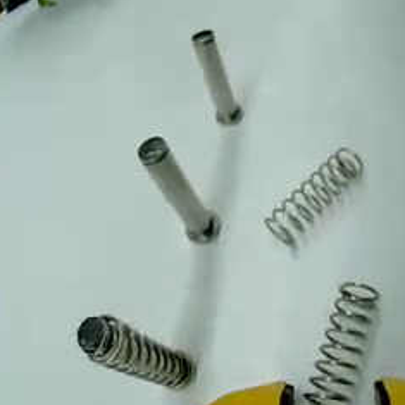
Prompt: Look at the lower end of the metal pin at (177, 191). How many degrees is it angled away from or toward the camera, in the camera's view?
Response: 47° away from the camera

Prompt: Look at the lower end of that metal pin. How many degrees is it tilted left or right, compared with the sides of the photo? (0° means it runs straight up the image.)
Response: 34° right

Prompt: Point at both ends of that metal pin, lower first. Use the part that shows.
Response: (211, 240) and (145, 141)

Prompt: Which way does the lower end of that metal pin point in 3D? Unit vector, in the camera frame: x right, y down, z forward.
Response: x=0.35, y=0.55, z=0.76

